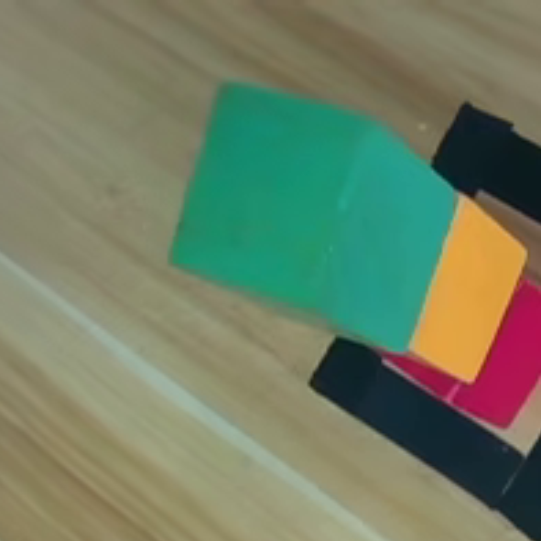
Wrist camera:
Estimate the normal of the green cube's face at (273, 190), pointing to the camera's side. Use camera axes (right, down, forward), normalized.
x=-0.57, y=-0.27, z=-0.78

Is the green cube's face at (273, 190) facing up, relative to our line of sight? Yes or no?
yes

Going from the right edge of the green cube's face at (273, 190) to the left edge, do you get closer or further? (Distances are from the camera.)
further

